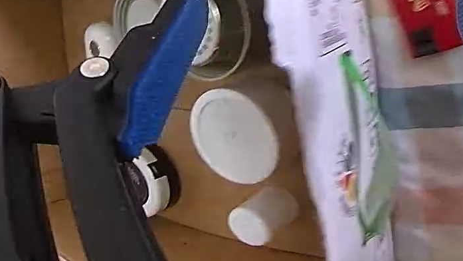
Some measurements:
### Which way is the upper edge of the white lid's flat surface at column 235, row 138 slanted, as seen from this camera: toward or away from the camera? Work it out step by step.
Normal (right, down, forward): (-0.60, 0.30, -0.75)
Result: Toward the camera.

